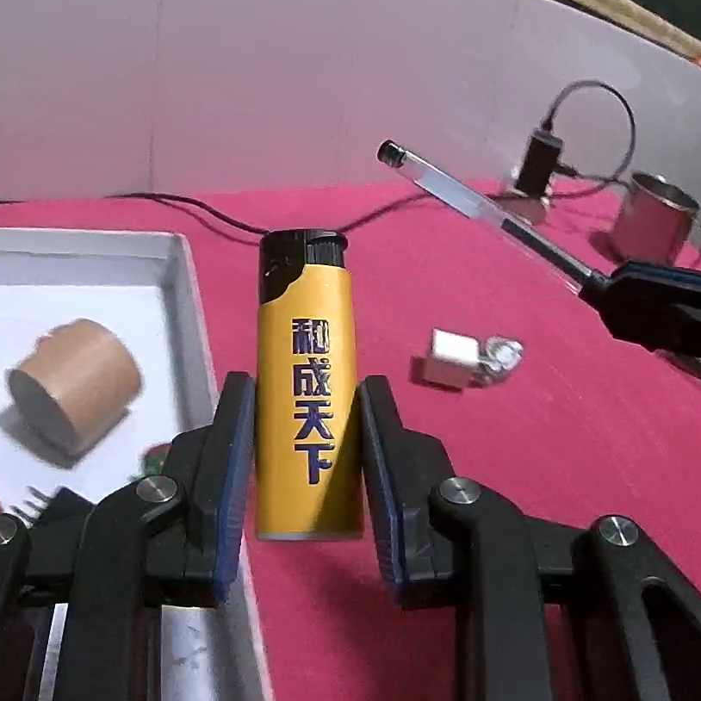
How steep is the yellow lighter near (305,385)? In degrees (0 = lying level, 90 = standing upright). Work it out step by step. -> Ends: upper (303,229); lower (307,540)
Axis, lower to upper (right, down, forward): [-0.05, -0.92, 0.39]
Up: [0.21, -0.73, -0.65]
Result: 24 deg
